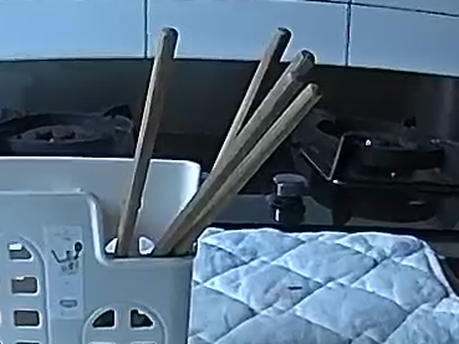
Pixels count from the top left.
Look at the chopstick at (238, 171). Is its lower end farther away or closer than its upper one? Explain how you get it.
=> Ends: lower (160, 255); upper (317, 88)
Axis, upper to lower (right, down, forward): [-0.55, 0.60, 0.58]
Result: Farther away.
